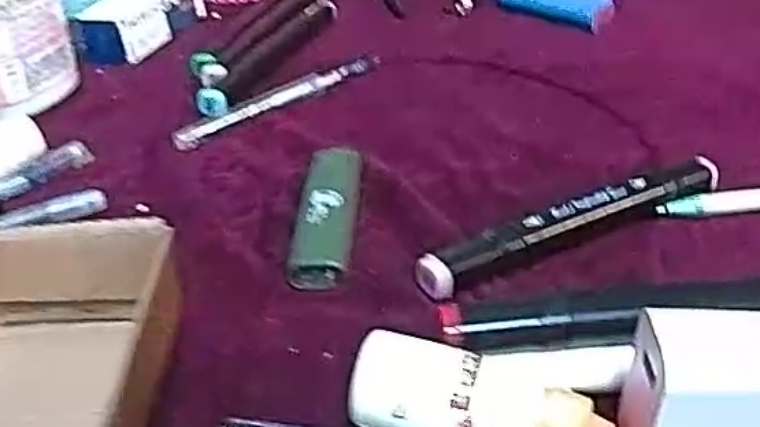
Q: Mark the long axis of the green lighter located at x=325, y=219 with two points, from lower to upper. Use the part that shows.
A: x=311, y=292 and x=339, y=147
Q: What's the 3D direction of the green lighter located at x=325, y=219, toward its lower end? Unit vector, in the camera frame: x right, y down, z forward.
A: [-0.06, 0.57, -0.82]
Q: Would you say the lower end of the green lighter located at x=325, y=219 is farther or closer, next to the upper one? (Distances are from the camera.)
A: Closer
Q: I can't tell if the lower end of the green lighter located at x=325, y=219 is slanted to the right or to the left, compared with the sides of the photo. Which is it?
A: Left
